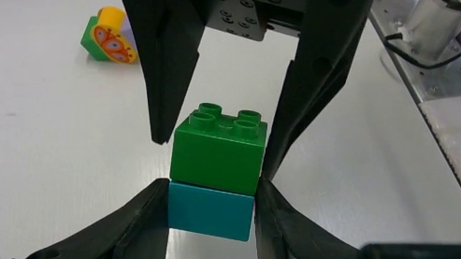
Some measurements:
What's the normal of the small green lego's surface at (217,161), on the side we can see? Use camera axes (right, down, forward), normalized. (-0.11, 0.30, -0.95)
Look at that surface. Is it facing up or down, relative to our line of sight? down
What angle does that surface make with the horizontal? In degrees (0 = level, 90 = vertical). 53 degrees
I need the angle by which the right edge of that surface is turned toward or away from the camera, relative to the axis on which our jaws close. toward by 7 degrees
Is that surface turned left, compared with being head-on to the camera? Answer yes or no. yes
